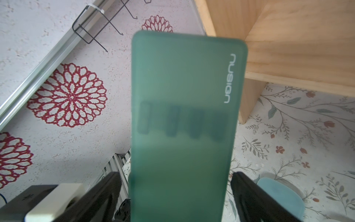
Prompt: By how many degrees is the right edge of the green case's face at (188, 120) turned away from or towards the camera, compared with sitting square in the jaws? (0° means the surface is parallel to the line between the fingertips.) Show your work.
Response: Normal (right, down, forward): x=0.04, y=0.21, z=-0.98
Line between the fingertips: x=1.00, y=0.01, z=0.01
Result: 2° away from the camera.

